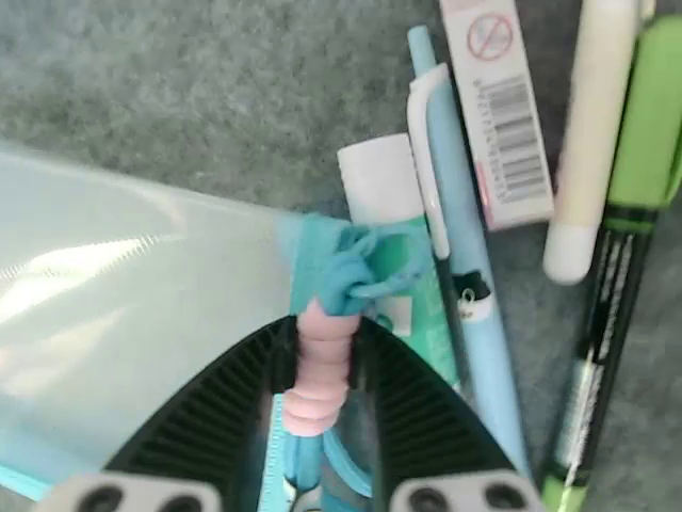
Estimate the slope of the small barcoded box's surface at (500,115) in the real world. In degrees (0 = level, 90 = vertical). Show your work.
Normal (right, down, forward): x=-0.21, y=0.11, z=-0.97
Up: x=-0.32, y=0.13, z=-0.94
Result: 7 deg
